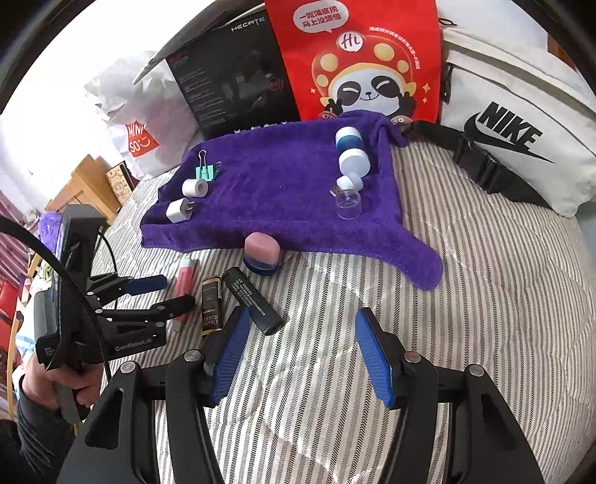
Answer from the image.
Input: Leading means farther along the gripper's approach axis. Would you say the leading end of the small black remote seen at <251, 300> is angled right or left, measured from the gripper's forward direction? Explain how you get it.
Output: Ends: upper <227, 269>; lower <277, 330>
Axis, lower to upper (right, down, forward): x=-0.65, y=-0.53, z=0.55
Fingers: x=0.02, y=-0.21, z=0.98
Result: left
